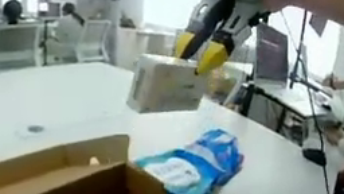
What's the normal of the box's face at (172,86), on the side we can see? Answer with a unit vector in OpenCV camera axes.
(0.70, 0.43, -0.57)

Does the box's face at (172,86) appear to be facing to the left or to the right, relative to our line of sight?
To the right.

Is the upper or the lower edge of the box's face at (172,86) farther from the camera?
The lower edge.

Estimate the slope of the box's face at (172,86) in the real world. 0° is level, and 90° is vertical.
83°.

